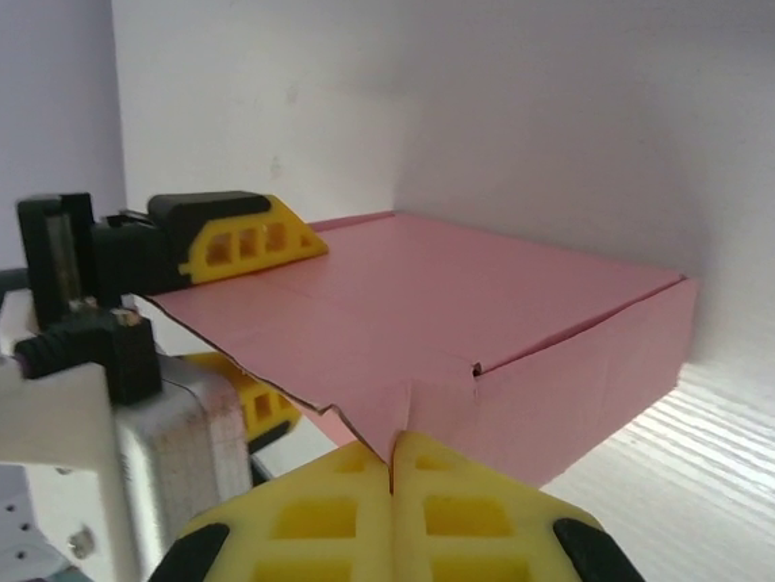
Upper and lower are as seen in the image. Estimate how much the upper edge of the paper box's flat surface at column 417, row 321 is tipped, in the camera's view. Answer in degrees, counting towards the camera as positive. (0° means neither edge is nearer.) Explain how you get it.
Normal (right, down, forward): [0.02, -0.95, -0.32]
Result: -68
